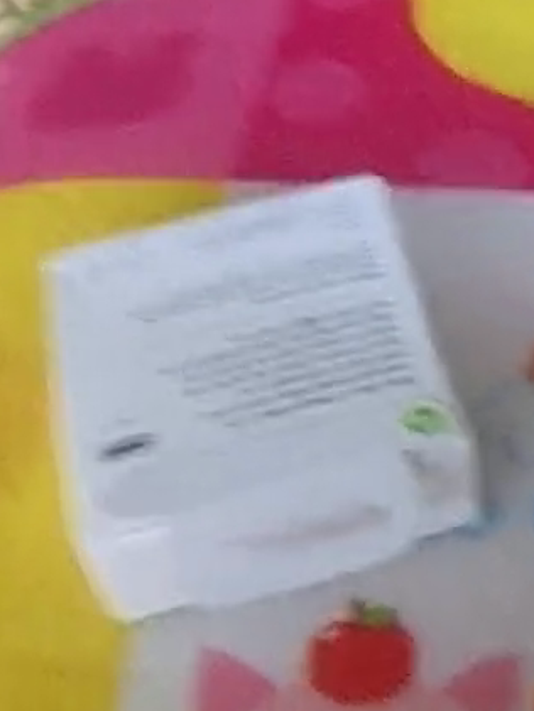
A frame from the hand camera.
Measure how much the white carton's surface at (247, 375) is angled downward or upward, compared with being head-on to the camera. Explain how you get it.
Normal (right, down, forward): x=-0.17, y=-0.65, z=-0.74
Result: 41° upward

